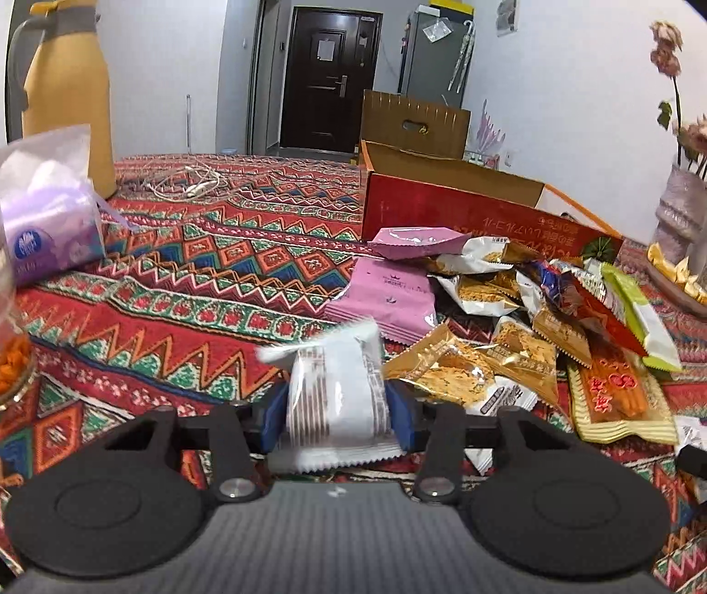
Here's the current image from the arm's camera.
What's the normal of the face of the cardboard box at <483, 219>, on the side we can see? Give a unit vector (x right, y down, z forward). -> x=-0.04, y=0.60, z=-0.80
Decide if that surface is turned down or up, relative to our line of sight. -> Down
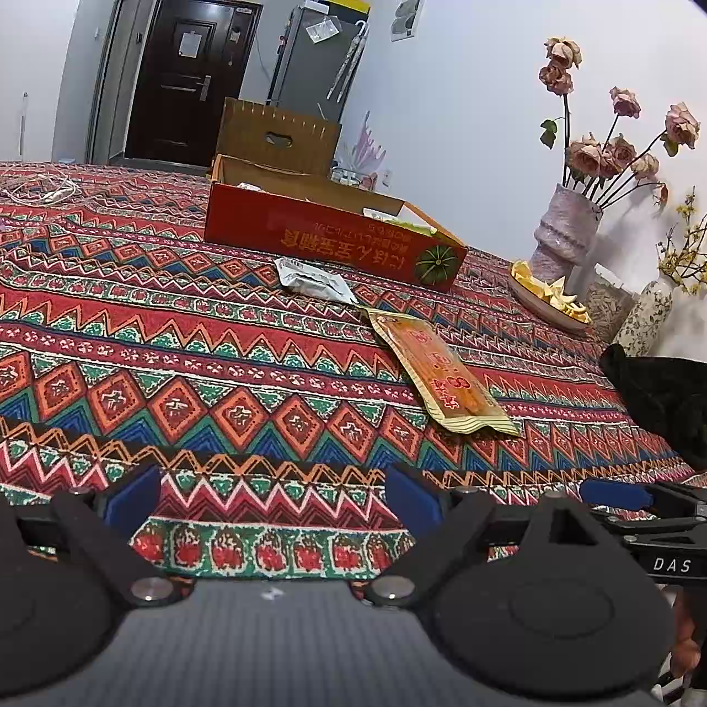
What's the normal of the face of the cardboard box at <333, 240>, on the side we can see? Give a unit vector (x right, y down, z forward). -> x=0.23, y=0.62, z=-0.75
